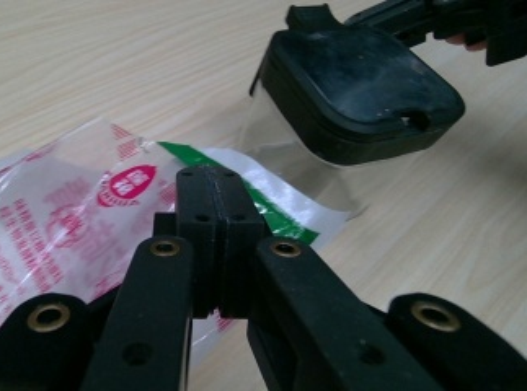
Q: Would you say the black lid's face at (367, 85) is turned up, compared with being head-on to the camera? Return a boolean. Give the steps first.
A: Normal (right, down, forward): [0.26, -0.55, -0.79]
Result: True
